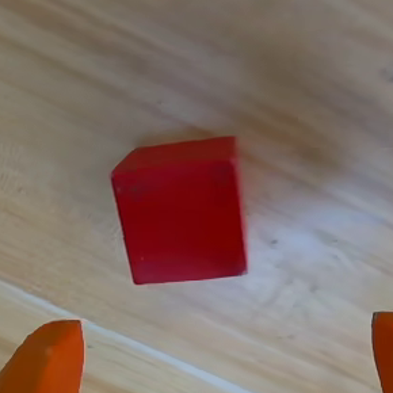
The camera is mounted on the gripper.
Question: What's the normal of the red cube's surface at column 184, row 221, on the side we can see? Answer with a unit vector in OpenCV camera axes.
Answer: (-0.10, 0.29, -0.95)

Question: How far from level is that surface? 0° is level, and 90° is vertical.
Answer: 3 deg

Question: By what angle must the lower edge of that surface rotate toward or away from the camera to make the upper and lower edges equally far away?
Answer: Turn it toward the camera by 20 deg

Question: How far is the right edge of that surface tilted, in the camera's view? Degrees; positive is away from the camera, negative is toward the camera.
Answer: -7

